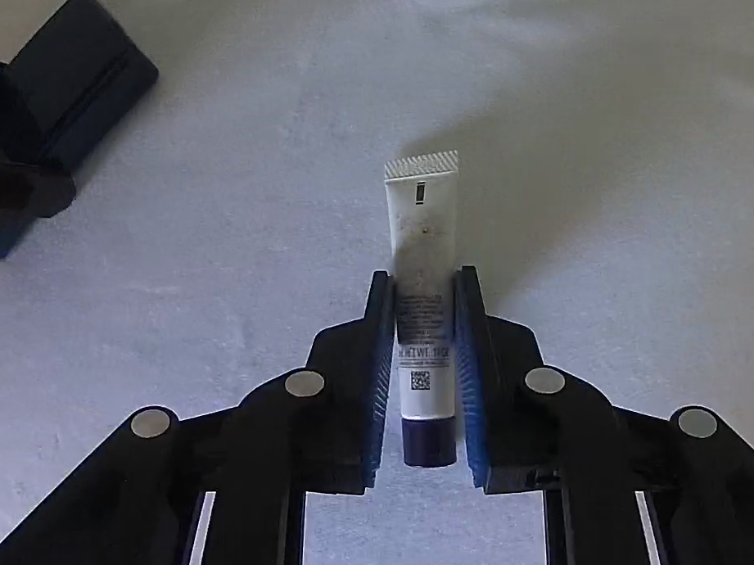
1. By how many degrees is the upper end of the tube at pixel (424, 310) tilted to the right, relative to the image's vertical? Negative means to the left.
-2
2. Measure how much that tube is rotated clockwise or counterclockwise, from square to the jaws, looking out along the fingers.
3° counterclockwise
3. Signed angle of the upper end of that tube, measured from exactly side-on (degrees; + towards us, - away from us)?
0
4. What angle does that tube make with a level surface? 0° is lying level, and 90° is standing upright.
4°
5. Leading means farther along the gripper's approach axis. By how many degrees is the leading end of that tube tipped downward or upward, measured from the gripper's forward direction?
59° upward
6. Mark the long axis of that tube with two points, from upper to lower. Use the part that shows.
(418, 152) and (430, 467)
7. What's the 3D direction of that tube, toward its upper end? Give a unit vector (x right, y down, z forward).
[-0.02, -1.00, 0.05]
